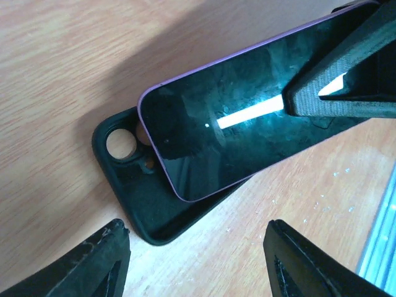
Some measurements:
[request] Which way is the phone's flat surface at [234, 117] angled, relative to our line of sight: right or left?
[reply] Right
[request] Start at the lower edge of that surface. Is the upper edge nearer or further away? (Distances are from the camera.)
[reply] Nearer
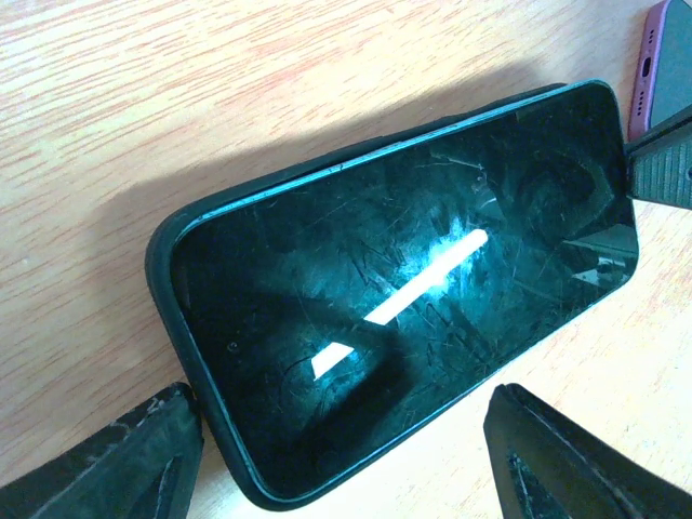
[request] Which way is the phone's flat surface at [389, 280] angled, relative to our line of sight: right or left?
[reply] Right
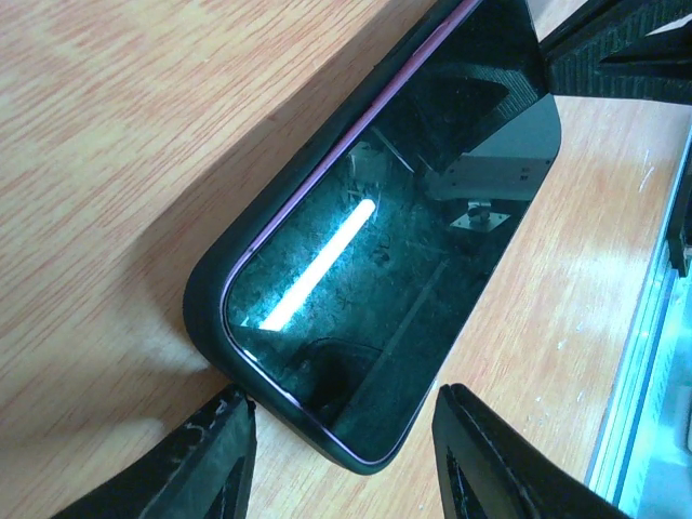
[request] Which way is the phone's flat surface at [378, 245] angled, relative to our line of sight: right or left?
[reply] Right
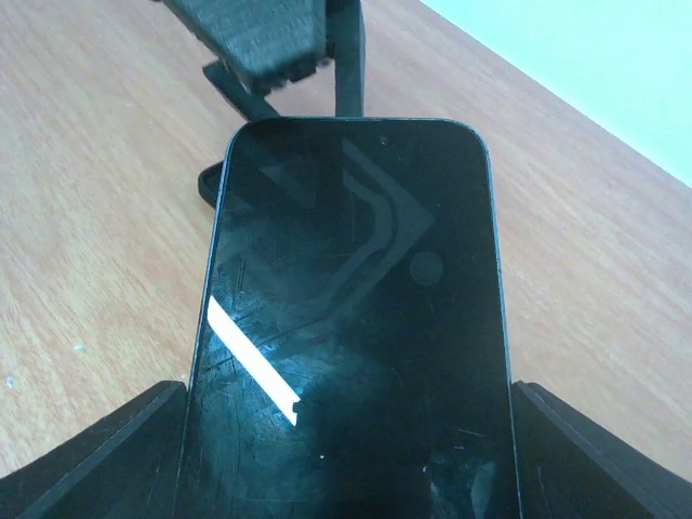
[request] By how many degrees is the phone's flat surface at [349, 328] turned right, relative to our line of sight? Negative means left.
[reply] 0
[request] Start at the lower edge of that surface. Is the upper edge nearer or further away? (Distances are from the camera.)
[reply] Further away
